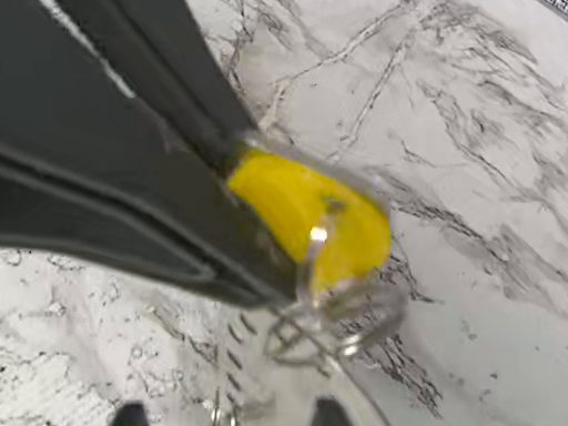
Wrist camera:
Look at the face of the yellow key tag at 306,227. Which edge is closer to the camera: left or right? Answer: Right
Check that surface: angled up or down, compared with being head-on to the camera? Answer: Down
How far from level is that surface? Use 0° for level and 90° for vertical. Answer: 87°
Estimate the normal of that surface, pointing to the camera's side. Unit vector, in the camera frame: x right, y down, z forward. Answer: [-0.31, 0.77, -0.56]
